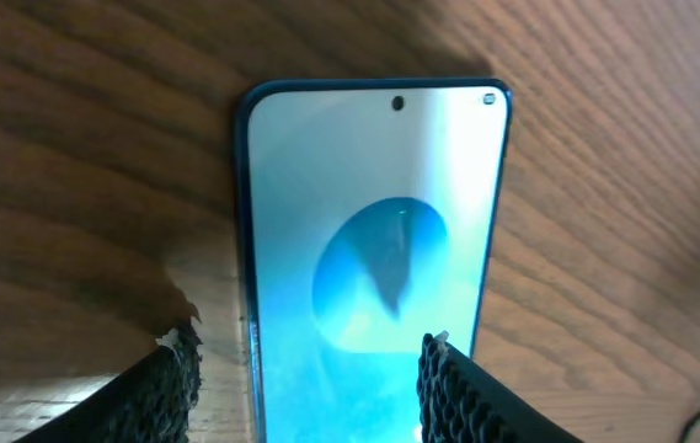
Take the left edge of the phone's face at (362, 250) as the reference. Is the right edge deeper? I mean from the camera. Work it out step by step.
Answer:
Normal (right, down, forward): [0.47, 0.31, -0.83]
Result: yes
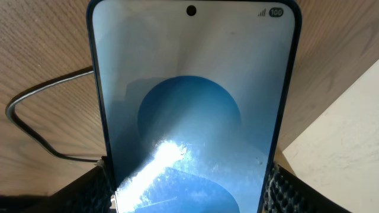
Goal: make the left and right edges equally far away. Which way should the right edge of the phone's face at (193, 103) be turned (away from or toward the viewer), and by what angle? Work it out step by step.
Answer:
Normal (right, down, forward): [-0.04, 0.35, -0.94]
Result: turn it away from the viewer by 1°
